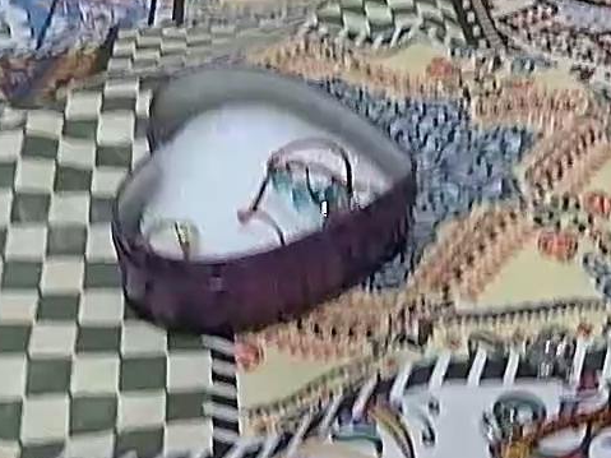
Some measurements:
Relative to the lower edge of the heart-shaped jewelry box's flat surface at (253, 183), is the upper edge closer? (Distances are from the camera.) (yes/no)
no
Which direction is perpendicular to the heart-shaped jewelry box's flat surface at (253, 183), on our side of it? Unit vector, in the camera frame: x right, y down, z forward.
x=-0.07, y=-0.74, z=-0.67
